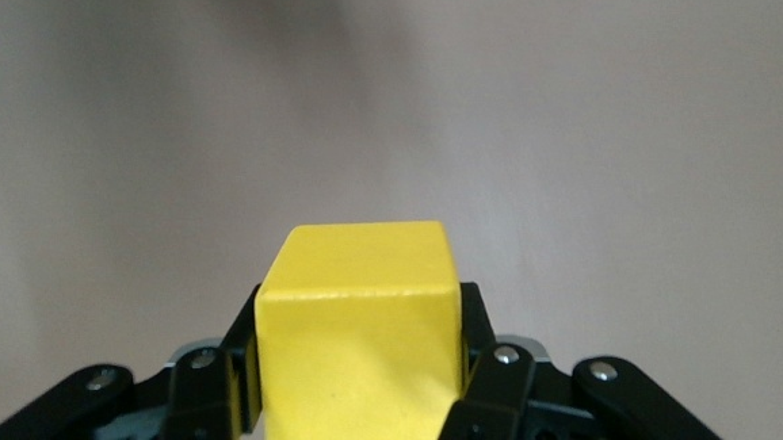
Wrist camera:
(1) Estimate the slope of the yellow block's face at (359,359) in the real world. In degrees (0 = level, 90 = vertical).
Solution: 3 degrees
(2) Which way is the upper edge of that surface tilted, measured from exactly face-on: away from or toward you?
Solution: Toward me
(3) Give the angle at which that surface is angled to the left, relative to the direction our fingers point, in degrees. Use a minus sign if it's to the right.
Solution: 0
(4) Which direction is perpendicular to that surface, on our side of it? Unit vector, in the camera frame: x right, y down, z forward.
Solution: x=-0.02, y=0.25, z=-0.97
